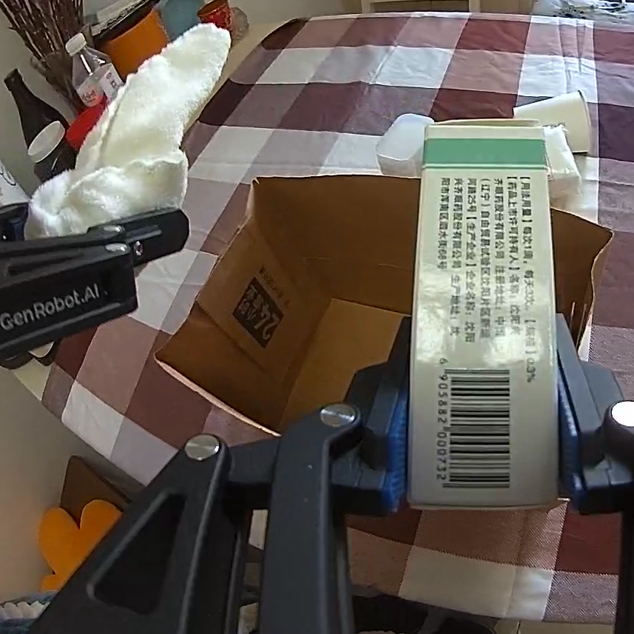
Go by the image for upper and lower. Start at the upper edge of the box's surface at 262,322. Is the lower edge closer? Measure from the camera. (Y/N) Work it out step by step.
Normal (right, down, forward): (0.76, 0.28, -0.59)
Result: N
